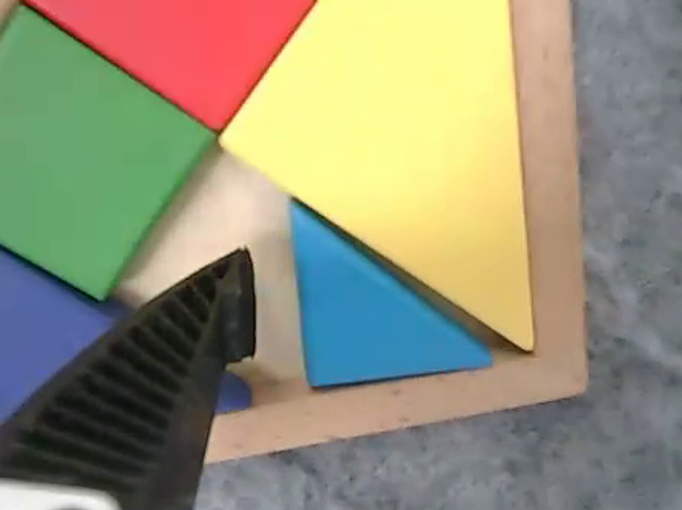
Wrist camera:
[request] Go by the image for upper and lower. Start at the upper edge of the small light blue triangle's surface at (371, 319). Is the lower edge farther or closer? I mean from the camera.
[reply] Farther
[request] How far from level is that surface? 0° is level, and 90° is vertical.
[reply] 2°
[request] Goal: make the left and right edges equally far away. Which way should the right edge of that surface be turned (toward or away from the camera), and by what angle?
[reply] Turn it toward the camera by 8°
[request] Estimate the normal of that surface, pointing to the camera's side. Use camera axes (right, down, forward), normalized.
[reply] [0.09, 0.30, -0.95]
